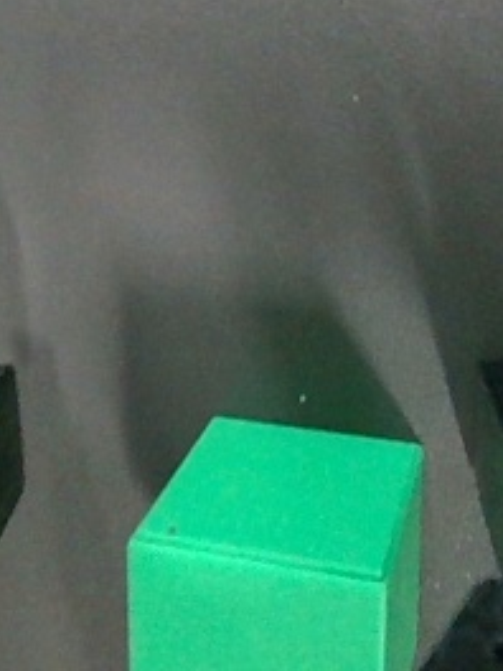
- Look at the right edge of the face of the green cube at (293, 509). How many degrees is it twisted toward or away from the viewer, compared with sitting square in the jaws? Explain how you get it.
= Normal (right, down, forward): [0.01, -0.92, -0.39]
Line between the fingertips: [1.00, -0.01, -0.07]
Result: 3° away from the viewer.
